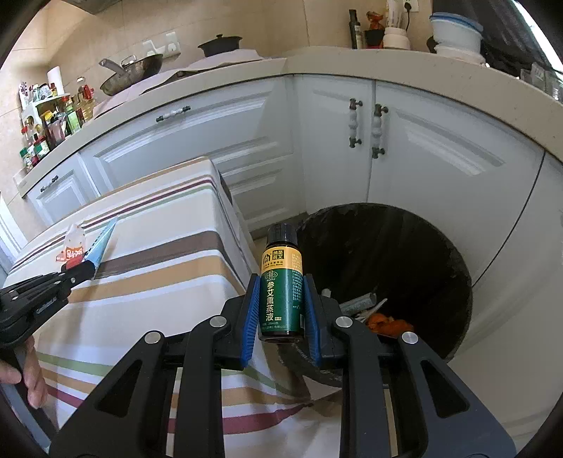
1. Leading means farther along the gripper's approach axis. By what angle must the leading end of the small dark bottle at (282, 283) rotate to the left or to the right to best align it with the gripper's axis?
turn it 1° left
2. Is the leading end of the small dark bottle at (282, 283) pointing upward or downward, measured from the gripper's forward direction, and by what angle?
36° up
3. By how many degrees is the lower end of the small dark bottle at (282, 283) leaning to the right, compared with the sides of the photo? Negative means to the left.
-1
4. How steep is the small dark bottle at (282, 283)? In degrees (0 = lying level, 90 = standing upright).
8°
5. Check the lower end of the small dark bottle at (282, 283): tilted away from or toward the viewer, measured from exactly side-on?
toward
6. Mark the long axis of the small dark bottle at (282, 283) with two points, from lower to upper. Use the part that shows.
(281, 343) and (282, 223)
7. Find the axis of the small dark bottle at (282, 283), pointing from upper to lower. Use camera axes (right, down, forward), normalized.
x=-0.01, y=0.78, z=-0.63
